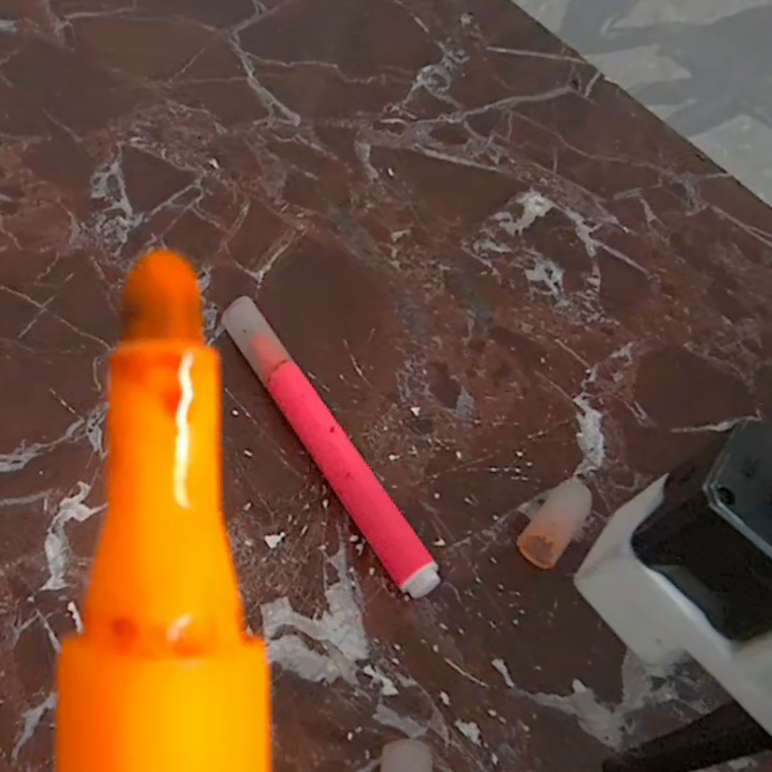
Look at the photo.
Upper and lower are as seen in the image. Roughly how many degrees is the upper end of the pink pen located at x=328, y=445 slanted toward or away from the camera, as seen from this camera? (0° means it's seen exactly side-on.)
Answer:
Away from the camera by 23°
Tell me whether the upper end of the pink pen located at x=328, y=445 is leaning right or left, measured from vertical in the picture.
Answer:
Left
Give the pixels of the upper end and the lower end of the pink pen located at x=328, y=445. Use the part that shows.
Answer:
x=231, y=303 and x=429, y=592
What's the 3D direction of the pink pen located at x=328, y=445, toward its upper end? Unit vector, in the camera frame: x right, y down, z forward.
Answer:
(-0.57, -0.73, 0.38)
